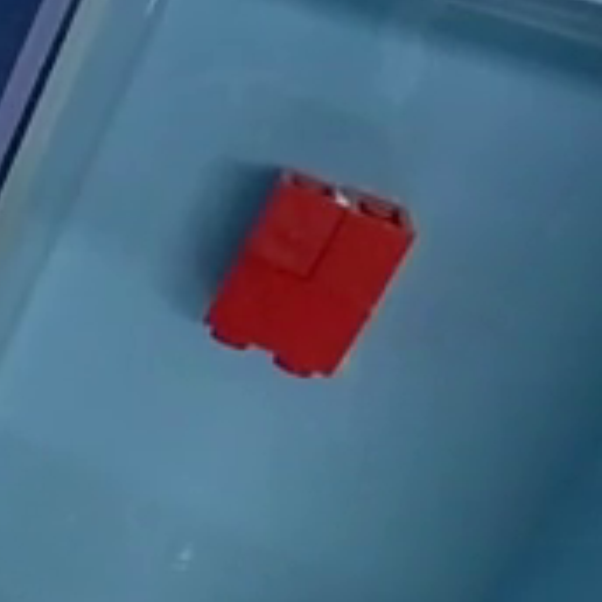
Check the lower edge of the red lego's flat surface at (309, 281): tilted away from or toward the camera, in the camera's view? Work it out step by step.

Normal (right, down, forward): x=-0.02, y=0.21, z=-0.98
Result: Away from the camera

